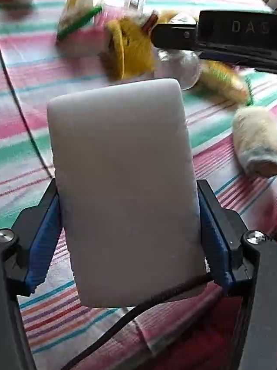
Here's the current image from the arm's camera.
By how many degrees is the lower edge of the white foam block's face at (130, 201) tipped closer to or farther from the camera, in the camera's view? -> 10° farther from the camera
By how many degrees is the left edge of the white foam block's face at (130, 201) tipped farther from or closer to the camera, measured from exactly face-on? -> 4° farther from the camera
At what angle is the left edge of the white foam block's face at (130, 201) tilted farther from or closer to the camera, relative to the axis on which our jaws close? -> 5° farther from the camera
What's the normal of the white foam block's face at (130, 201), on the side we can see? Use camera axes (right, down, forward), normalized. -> [-0.04, 0.12, -0.99]
